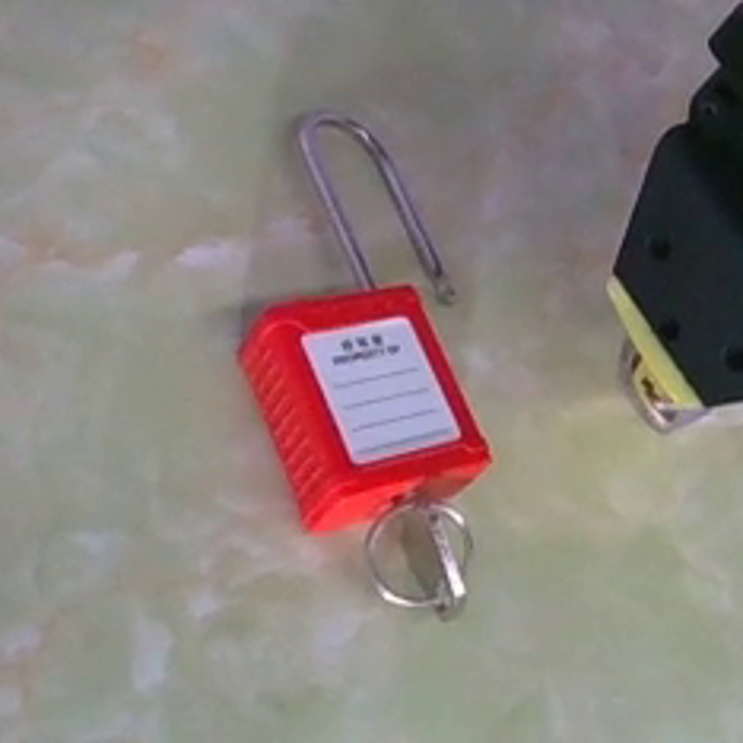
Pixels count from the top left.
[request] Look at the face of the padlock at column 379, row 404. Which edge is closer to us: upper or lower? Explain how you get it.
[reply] Normal (right, down, forward): (0.38, -0.46, -0.80)
Result: the lower edge
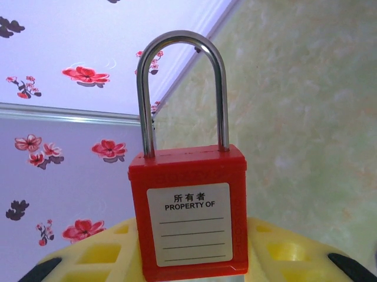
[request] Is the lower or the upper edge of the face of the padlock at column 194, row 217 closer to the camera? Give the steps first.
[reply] Normal (right, down, forward): (0.00, 0.18, -0.98)
Result: the upper edge
